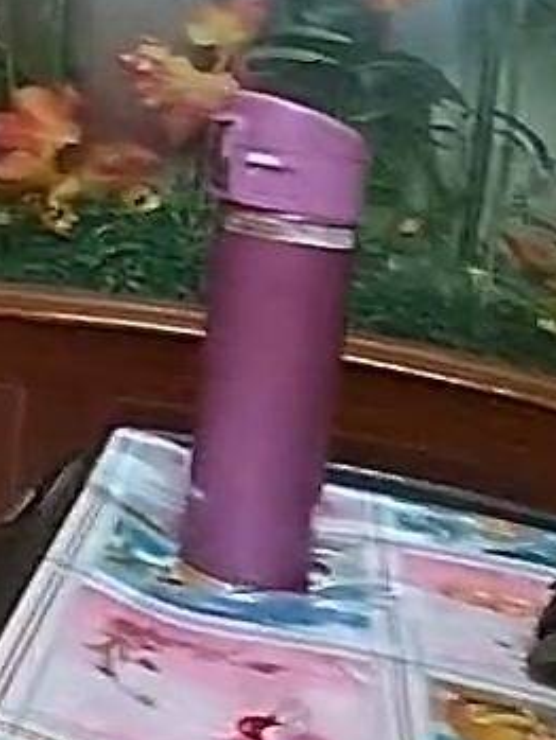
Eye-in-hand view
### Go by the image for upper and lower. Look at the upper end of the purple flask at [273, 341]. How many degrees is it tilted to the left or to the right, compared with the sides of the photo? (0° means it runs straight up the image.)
right by 6 degrees

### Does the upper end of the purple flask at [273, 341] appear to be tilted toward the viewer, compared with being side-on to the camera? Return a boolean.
true

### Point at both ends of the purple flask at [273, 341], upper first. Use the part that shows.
[295, 97] and [243, 587]

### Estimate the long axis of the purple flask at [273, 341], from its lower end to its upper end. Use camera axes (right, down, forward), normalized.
x=0.13, y=-0.97, z=-0.20

